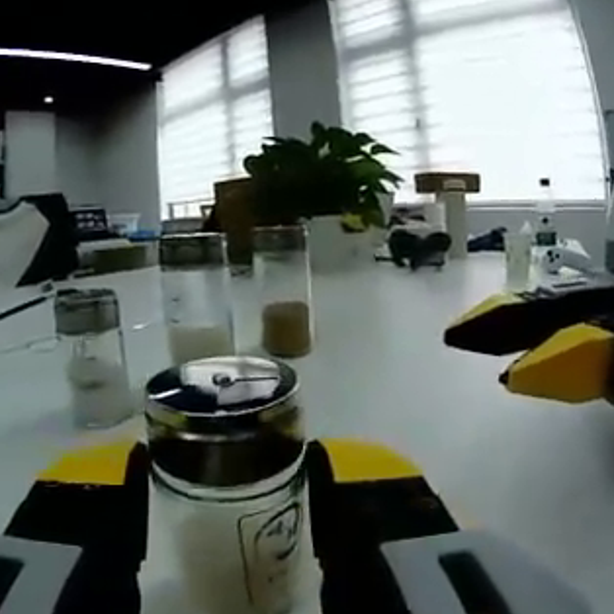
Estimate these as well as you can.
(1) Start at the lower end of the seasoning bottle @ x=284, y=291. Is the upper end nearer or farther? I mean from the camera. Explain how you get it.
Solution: Ends: upper x=279, y=225; lower x=289, y=357
Axis, lower to upper (right, down, forward): [-0.06, -0.97, -0.22]
Result: Nearer.
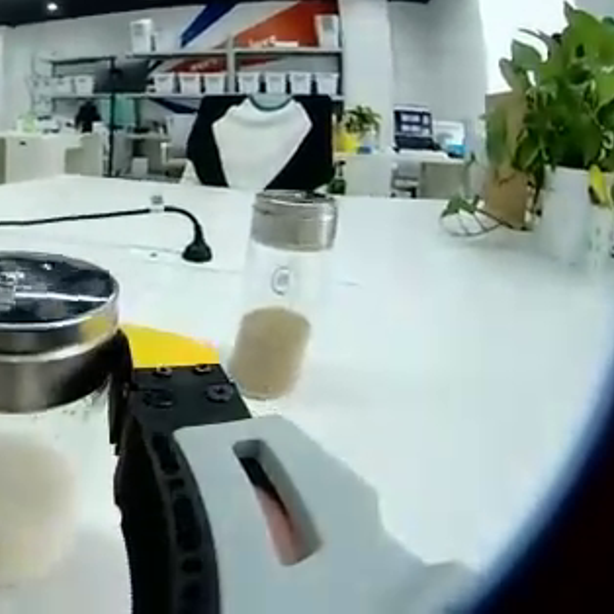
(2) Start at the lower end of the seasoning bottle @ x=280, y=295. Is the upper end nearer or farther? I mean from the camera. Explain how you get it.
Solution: Ends: upper x=296, y=192; lower x=251, y=396
Axis, lower to upper (right, down, forward): [0.19, -0.90, -0.39]
Result: Nearer.
